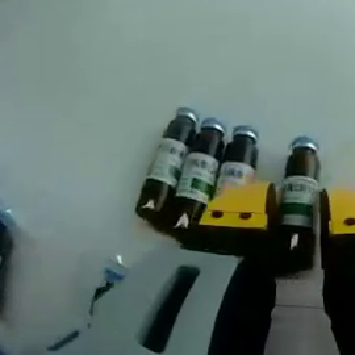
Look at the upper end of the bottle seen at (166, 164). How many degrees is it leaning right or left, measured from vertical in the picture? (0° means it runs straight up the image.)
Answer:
right by 21 degrees
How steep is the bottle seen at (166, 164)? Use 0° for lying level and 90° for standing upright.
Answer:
0 degrees
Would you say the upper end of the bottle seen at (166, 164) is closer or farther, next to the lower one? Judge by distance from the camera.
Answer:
farther
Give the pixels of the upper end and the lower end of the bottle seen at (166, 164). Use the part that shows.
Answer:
(189, 109) and (146, 219)
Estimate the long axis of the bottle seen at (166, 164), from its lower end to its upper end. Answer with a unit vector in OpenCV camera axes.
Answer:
(0.34, -0.86, 0.38)
